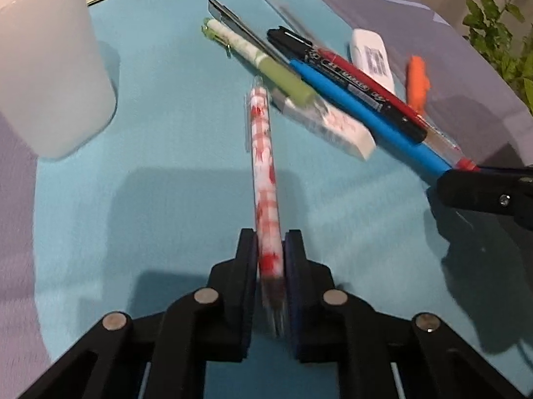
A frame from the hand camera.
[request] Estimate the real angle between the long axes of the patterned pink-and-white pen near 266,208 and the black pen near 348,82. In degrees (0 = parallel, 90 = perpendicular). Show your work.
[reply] Ends: upper 257,80; lower 277,335
Axis, lower to upper (right, down, forward): (-0.07, -0.90, 0.44)
Other ends: right 424,140; left 268,30
Other axis, left to right: (0.67, 0.68, -0.31)
Result: 38°
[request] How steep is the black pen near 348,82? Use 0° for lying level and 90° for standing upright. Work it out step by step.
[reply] Ends: right 424,140; left 268,30
Axis, left to right (right, down, forward): (0.67, 0.68, -0.31)
Up: (0.07, -0.43, -0.90)
Result: 2°
